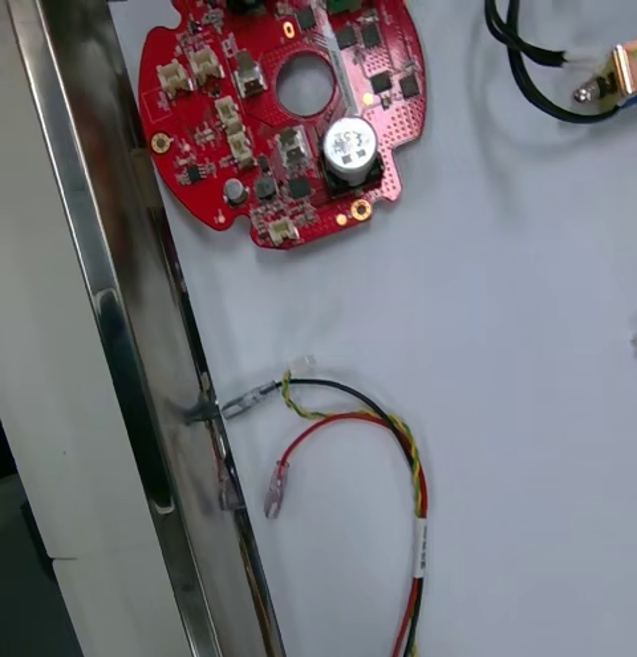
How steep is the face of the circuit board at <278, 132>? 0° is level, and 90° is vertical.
9°
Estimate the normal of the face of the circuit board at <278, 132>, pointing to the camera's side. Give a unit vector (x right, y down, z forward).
x=-0.04, y=-0.02, z=-1.00
